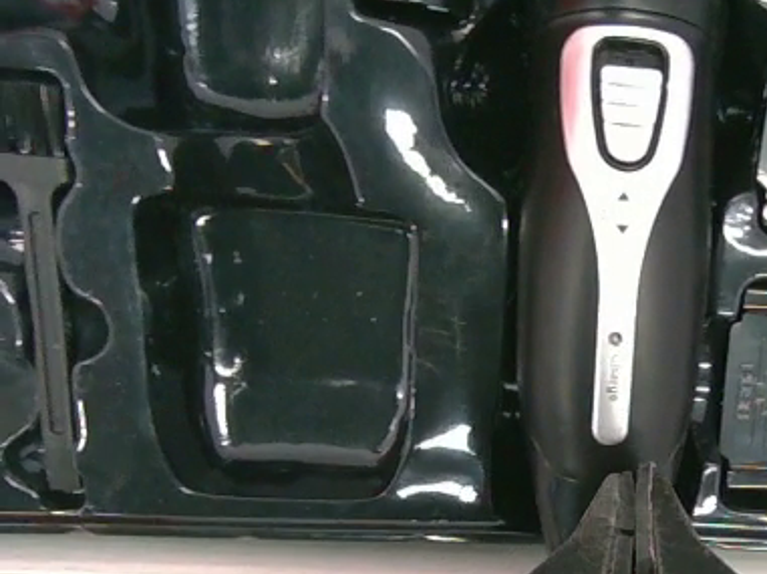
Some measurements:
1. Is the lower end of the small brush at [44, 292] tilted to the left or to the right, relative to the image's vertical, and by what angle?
5 degrees right
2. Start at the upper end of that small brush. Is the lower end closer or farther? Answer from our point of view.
farther
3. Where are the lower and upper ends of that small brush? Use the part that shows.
[61, 494] and [26, 76]
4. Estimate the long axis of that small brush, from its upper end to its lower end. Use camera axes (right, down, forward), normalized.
x=-0.05, y=0.99, z=0.17
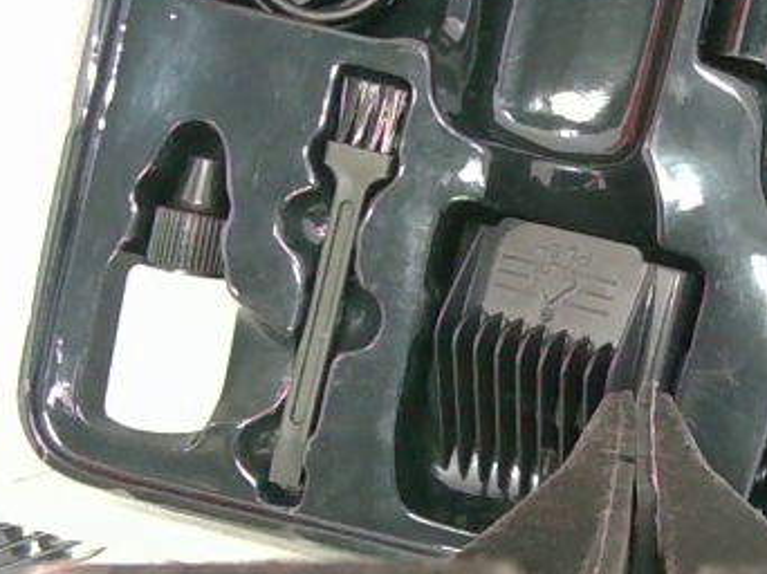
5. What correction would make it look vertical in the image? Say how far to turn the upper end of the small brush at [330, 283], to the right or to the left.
turn it 13 degrees left
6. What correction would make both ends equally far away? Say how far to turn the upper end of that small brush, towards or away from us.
turn it 6 degrees away from us
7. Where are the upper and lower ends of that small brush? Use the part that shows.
[378, 80] and [282, 491]
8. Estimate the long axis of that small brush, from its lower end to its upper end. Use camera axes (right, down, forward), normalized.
x=0.22, y=-0.97, z=-0.08
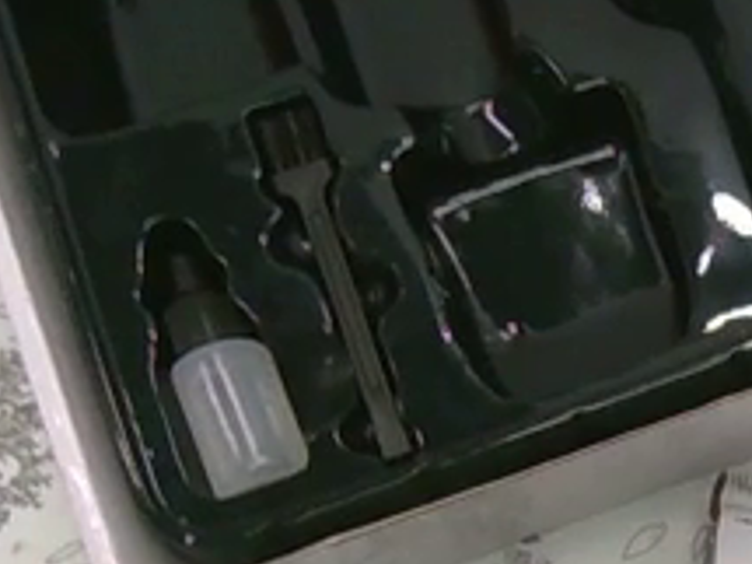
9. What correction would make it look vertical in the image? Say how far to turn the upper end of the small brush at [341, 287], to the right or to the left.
turn it 19 degrees right
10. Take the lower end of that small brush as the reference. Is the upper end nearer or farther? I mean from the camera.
farther
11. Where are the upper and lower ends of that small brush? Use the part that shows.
[278, 105] and [400, 457]
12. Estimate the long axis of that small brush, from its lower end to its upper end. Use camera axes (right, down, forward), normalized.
x=-0.27, y=-0.86, z=0.42
